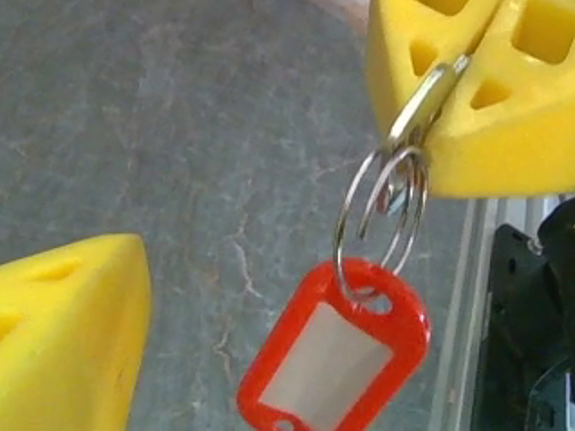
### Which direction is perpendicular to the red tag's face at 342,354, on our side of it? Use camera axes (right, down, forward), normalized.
(-0.21, 0.53, -0.82)

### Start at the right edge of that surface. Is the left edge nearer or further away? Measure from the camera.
further away

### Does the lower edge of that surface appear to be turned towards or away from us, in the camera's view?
away from us

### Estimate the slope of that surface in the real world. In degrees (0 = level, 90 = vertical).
77 degrees

